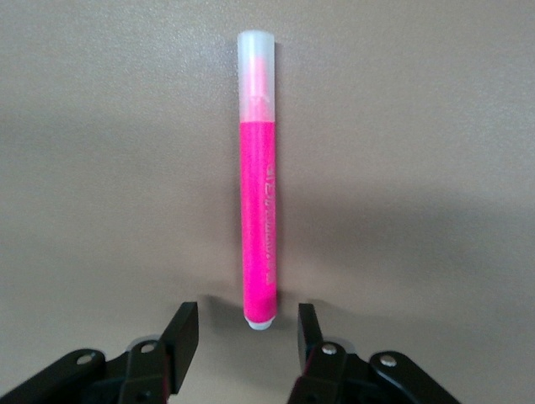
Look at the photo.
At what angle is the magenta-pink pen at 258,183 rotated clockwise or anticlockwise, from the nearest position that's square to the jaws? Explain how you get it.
Ends: lower 260,329; upper 256,30
Axis, upper to lower (right, down, forward): (0.01, 0.99, 0.16)
Fingers: (0.00, -0.11, 0.99)
Result: 0°
